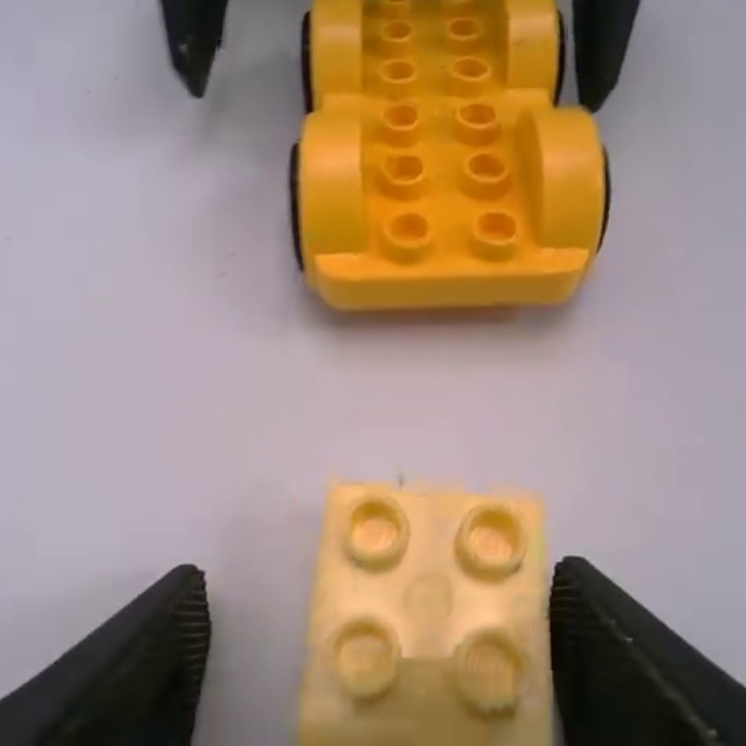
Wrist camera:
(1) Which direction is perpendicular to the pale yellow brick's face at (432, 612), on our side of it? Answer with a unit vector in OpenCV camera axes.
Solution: (-0.04, -0.45, -0.89)
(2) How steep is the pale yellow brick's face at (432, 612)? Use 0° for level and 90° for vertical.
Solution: 3 deg
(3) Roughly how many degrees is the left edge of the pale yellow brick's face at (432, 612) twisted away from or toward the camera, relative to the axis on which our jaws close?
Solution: Away by 1 deg
